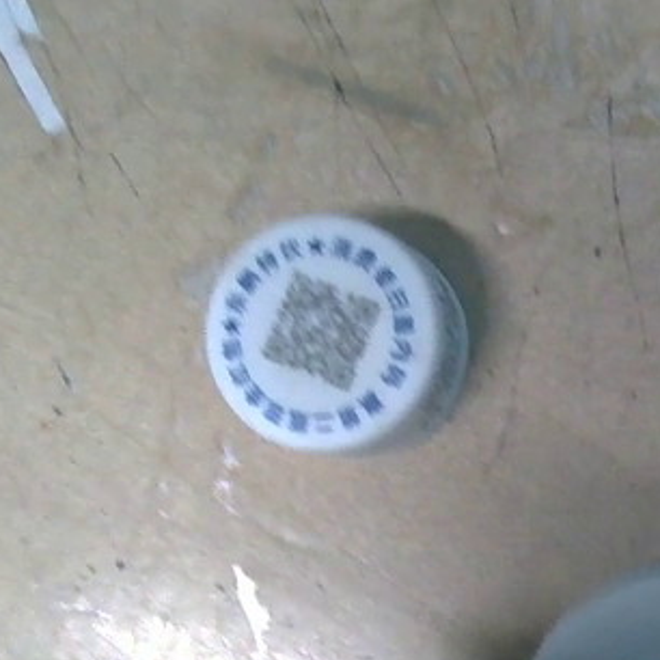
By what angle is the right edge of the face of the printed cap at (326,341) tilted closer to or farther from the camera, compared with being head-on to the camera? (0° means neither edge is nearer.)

20 deg closer

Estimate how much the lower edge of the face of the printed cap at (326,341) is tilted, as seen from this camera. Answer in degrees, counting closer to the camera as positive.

8

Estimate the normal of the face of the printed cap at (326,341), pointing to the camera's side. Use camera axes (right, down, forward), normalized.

x=-0.33, y=-0.15, z=-0.93

